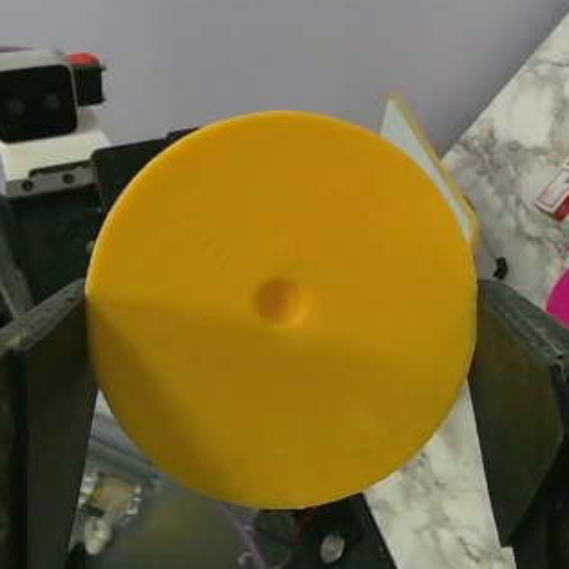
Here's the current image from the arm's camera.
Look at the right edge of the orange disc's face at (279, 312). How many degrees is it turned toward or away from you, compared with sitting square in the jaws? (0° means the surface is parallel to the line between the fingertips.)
2° away from me.
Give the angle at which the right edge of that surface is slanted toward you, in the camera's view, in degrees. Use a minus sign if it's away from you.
1
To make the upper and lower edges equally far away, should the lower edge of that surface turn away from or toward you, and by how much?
Turn it 5° toward me.
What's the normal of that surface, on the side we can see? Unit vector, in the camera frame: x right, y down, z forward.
[0.00, 0.05, -1.00]
